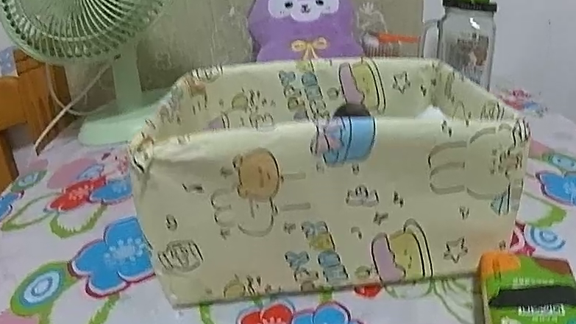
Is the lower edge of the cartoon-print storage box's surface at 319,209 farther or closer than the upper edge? Farther.
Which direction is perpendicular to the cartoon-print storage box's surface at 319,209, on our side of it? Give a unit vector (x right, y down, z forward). x=0.06, y=0.42, z=-0.90
